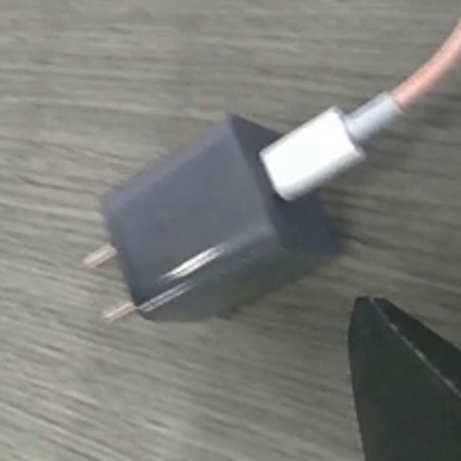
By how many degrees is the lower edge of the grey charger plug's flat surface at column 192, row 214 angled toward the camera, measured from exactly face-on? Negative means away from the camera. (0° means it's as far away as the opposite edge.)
7

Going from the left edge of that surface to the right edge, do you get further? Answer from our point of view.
no

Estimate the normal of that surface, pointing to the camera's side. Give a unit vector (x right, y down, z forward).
x=-0.48, y=-0.09, z=-0.87

